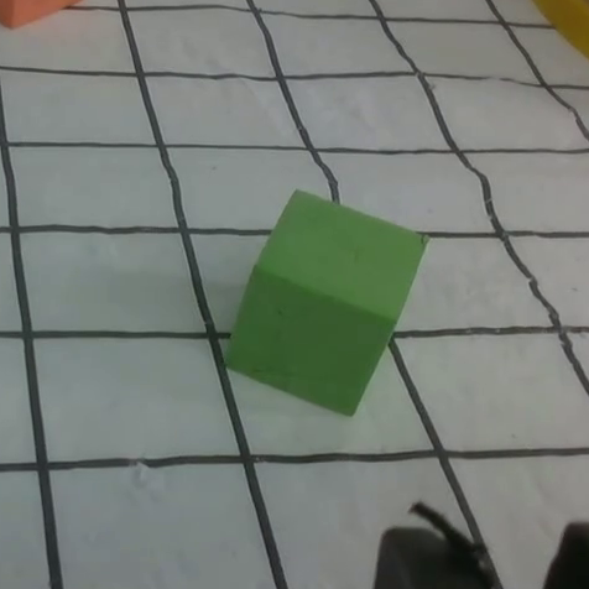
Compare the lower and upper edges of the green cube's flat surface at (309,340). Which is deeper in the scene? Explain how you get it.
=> Normal (right, down, forward): (-0.24, 0.58, -0.78)
Result: lower
